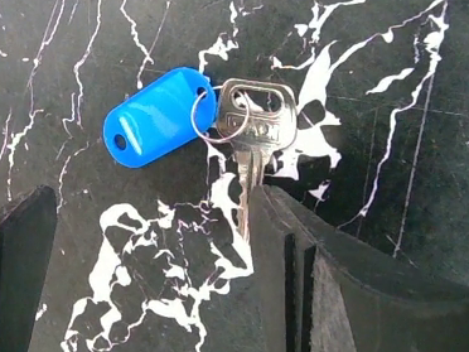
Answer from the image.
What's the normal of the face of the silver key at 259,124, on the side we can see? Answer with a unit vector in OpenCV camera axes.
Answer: x=-0.37, y=0.33, z=-0.87
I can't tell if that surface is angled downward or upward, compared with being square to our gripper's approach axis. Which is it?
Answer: Up.
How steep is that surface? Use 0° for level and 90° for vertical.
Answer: 3 deg.
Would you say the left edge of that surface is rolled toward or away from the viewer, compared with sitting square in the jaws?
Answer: Away.
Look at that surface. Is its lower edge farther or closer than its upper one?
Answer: Farther.
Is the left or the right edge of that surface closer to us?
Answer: Right.
